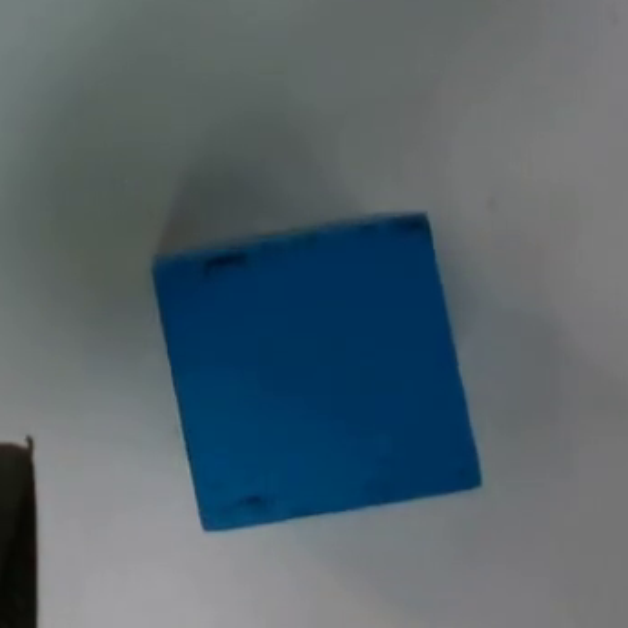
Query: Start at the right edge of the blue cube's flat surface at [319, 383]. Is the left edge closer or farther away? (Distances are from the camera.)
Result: Closer
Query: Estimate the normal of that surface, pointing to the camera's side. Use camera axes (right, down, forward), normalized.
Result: x=0.14, y=0.05, z=-0.99
